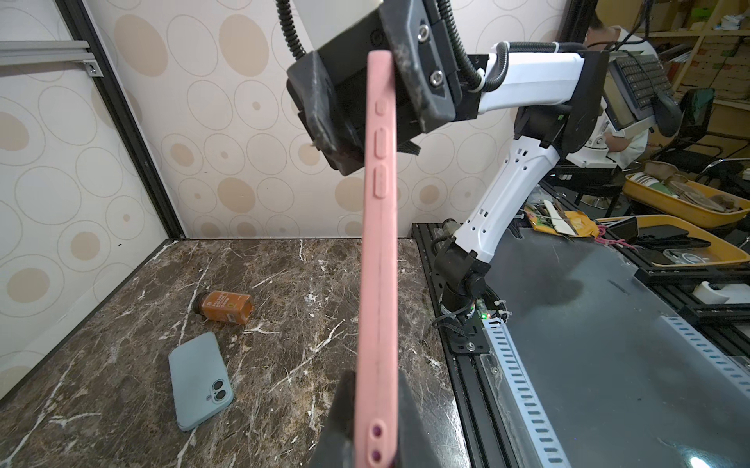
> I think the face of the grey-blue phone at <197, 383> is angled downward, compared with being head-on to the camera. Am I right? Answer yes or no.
No.
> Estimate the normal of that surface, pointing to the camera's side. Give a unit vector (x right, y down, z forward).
[0.00, -0.82, -0.57]
